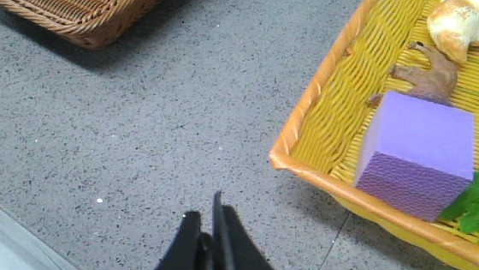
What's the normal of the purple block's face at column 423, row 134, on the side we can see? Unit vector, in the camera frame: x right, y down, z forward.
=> (0.06, -0.59, -0.80)
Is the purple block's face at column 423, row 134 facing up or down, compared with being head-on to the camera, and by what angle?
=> up by 39°
